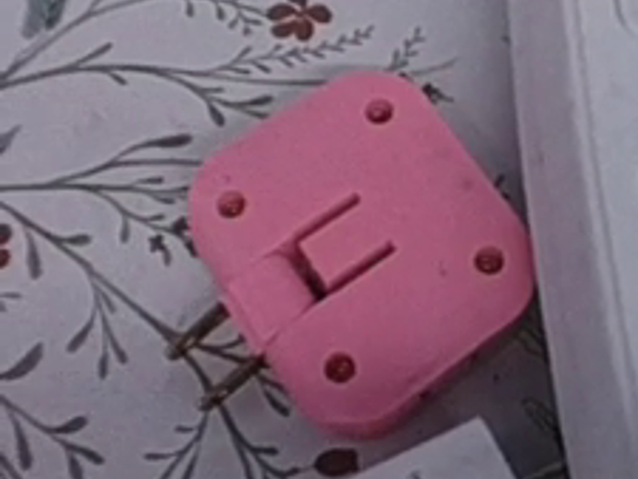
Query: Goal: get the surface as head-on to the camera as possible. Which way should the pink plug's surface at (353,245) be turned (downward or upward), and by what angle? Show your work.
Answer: Normal (right, down, forward): x=-0.11, y=-0.38, z=-0.92
Result: Turn it 22° down
